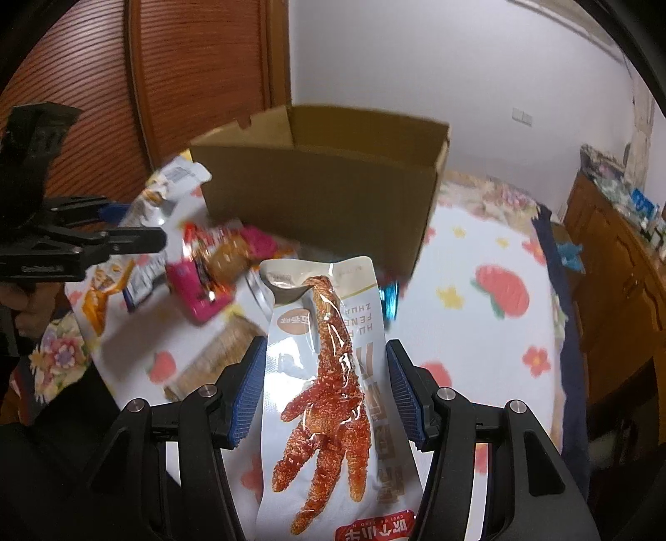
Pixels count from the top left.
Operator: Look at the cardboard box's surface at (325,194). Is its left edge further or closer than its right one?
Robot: further
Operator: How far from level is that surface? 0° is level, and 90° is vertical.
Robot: 88 degrees
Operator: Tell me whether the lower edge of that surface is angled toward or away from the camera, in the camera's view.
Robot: away
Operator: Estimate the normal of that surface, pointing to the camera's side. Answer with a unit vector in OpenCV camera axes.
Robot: [-0.44, 0.67, -0.60]
